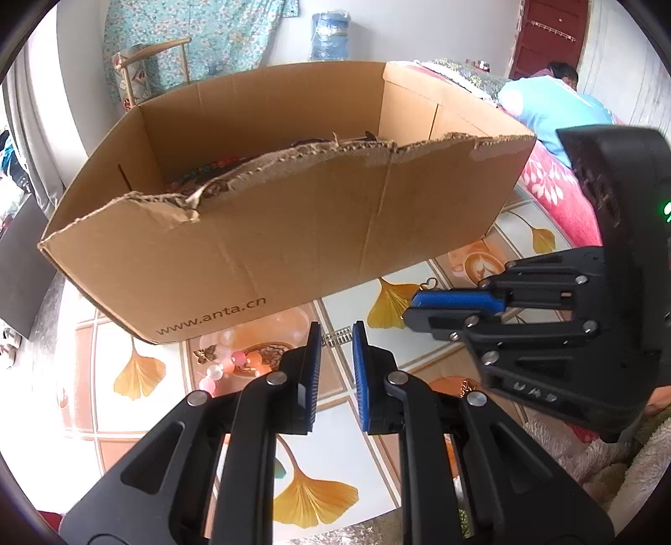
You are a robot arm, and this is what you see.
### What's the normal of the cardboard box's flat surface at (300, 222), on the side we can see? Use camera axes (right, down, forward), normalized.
x=0.39, y=0.78, z=-0.49

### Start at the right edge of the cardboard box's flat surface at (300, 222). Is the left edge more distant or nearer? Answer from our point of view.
nearer

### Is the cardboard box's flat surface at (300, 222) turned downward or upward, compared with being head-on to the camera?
down

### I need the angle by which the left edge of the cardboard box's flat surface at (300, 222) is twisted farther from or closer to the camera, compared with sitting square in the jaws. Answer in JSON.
{"direction": "closer", "degrees": 23}

